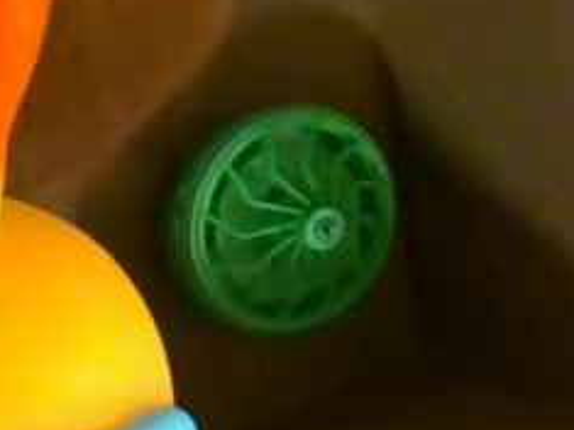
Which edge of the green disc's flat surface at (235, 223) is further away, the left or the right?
the right edge

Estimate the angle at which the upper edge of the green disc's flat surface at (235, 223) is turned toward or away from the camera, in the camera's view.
4 degrees toward the camera

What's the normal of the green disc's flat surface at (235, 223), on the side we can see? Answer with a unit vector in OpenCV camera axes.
(0.49, 0.06, -0.87)

